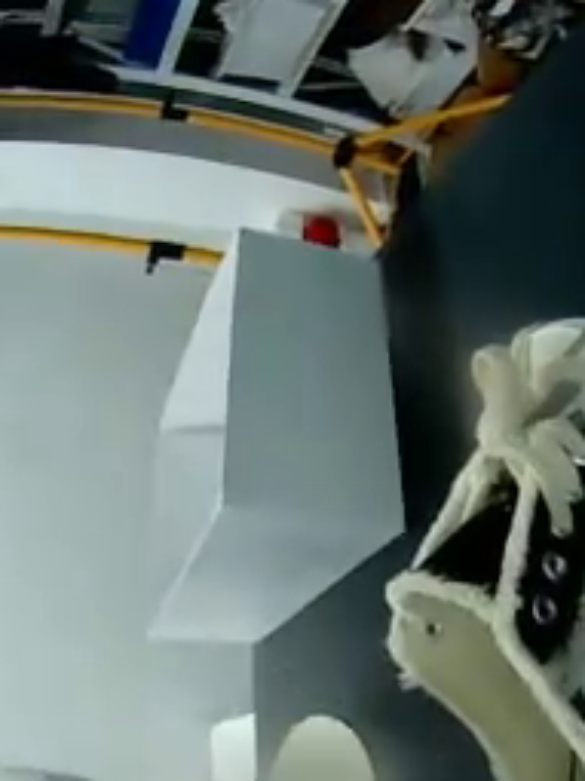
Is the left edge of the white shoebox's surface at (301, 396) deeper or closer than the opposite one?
Closer
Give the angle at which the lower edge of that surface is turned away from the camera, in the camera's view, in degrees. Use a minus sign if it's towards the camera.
-35
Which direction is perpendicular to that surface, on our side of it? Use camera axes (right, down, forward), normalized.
[0.37, -0.54, -0.76]
